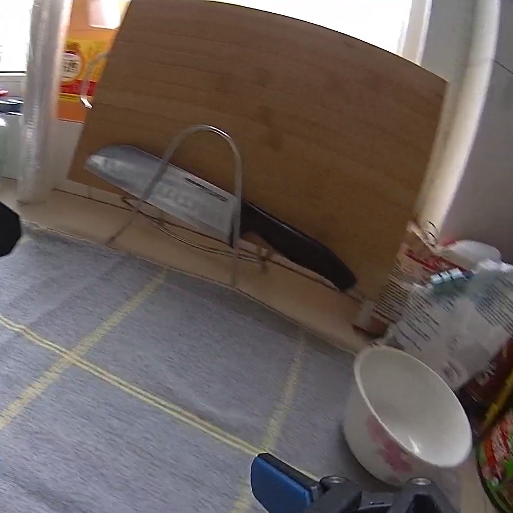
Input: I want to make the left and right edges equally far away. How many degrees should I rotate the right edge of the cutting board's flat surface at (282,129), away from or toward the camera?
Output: turn it away from the camera by 3 degrees
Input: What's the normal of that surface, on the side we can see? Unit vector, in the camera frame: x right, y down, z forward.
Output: (-0.12, 0.03, -0.99)
